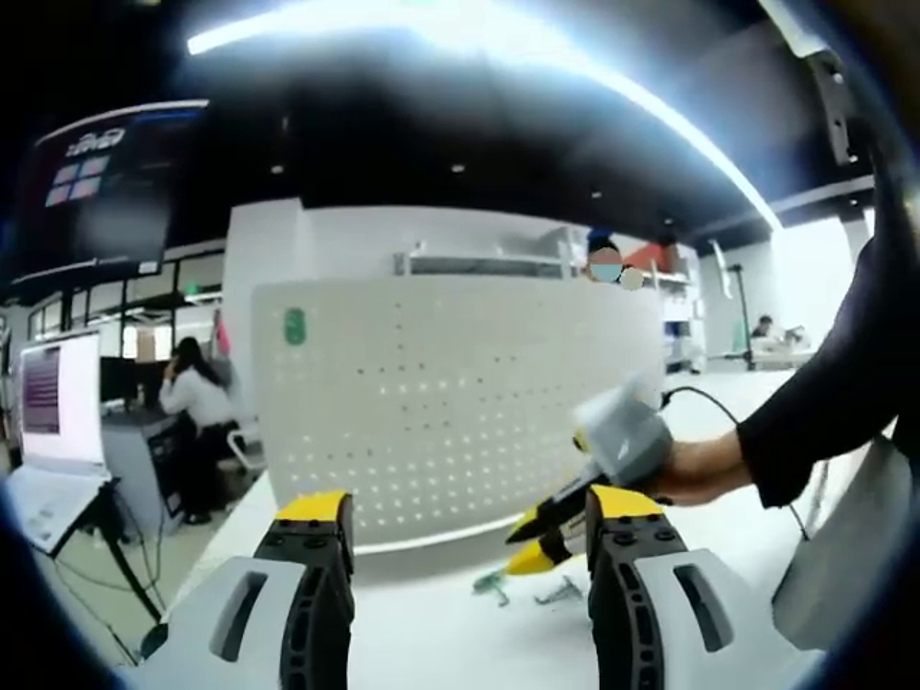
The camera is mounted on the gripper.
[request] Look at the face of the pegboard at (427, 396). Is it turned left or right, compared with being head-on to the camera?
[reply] Right
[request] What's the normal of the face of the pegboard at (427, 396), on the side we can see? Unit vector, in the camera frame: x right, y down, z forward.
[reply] (0.32, -0.04, -0.95)
